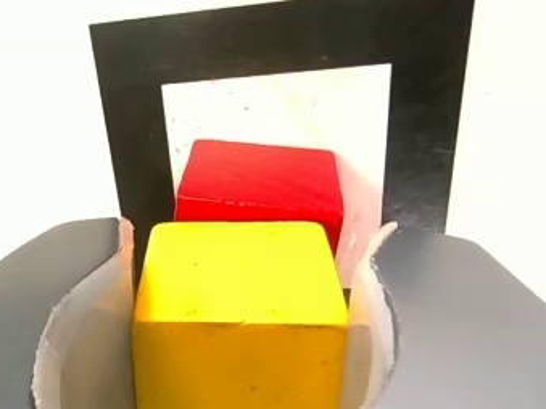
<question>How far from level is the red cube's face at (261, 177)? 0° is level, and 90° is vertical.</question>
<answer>90 degrees</answer>
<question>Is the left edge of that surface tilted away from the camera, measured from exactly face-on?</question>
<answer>no</answer>
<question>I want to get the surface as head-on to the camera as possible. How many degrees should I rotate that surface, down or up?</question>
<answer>turn it 66 degrees down</answer>
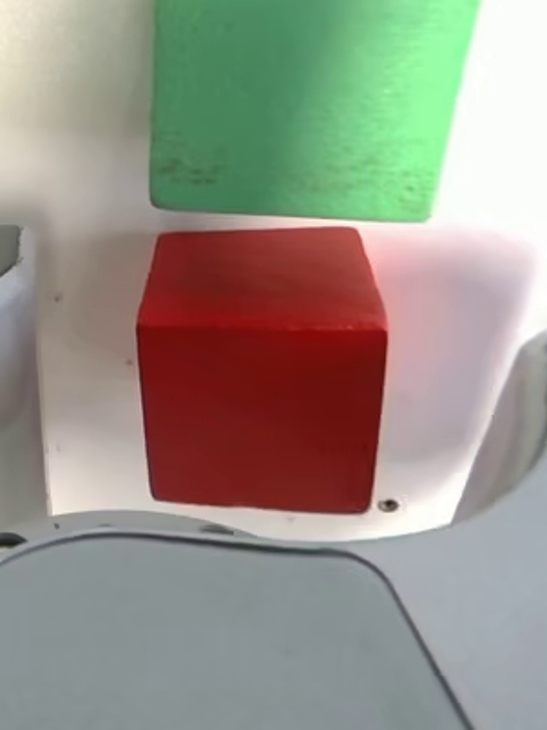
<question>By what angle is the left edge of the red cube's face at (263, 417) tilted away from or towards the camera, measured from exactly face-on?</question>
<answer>2 degrees towards the camera</answer>
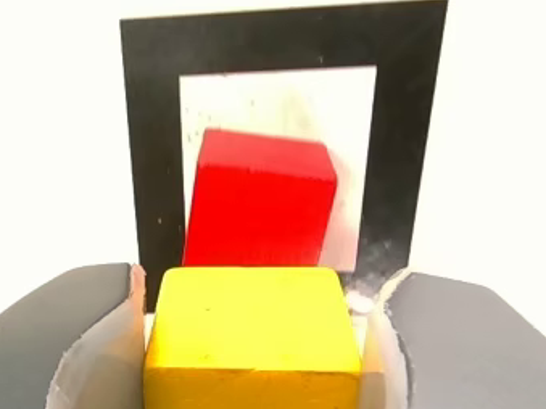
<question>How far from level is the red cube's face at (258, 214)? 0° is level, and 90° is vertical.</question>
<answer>1 degree</answer>
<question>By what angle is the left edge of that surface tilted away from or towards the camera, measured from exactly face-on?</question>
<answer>1 degree towards the camera</answer>
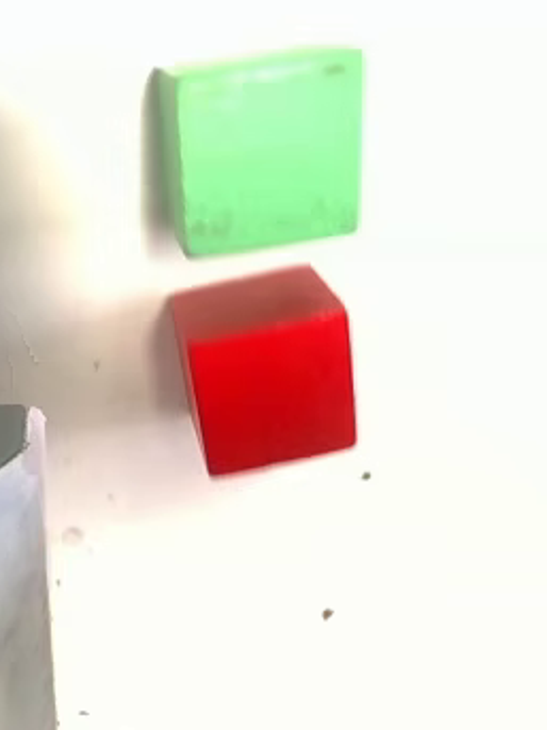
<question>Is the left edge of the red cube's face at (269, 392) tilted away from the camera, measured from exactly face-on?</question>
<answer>no</answer>
